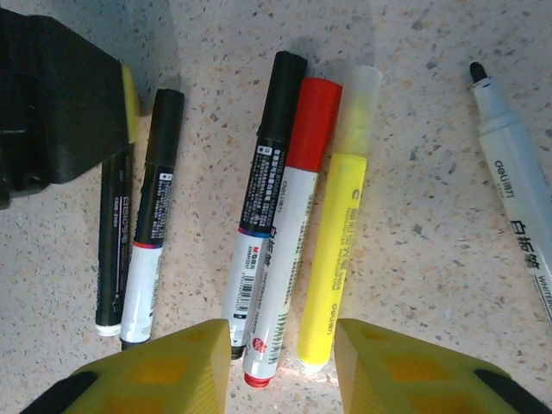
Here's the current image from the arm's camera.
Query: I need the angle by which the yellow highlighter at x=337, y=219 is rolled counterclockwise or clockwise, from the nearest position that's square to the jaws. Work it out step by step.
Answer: Ends: upper x=364, y=65; lower x=309, y=371
Axis, lower to upper (right, down, forward): (0.15, -0.98, -0.11)
Fingers: (0.01, -0.43, 0.90)
Result: clockwise by 10 deg
